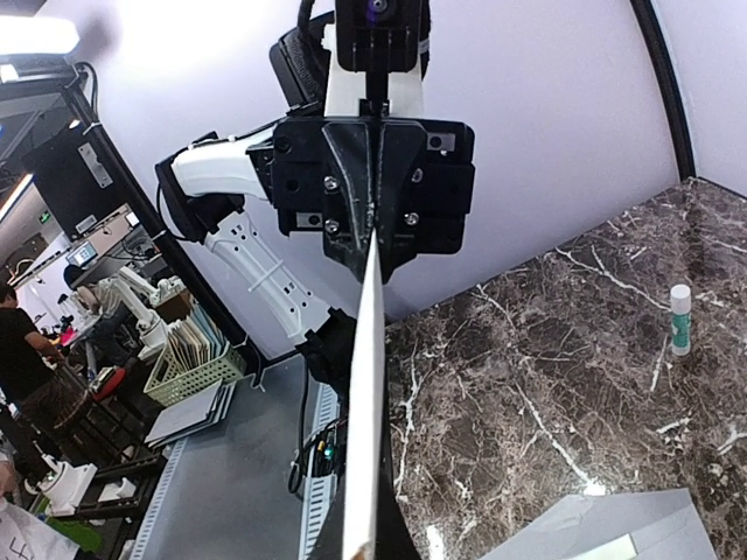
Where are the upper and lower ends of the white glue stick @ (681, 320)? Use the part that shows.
(679, 285) and (681, 355)
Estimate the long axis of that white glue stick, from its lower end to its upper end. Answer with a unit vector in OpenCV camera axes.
(-0.45, -0.81, -0.38)
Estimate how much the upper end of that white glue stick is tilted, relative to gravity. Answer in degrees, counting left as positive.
1
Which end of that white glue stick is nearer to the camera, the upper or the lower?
Upper.
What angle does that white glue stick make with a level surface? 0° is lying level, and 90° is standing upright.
88 degrees.
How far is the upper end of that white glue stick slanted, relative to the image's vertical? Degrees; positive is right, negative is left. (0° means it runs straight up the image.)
-1
